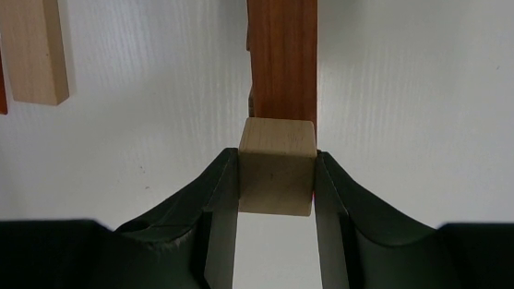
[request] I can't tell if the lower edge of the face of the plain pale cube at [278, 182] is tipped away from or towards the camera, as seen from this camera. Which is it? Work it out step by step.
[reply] Normal (right, down, forward): [-0.09, 0.50, -0.86]
Result: away from the camera
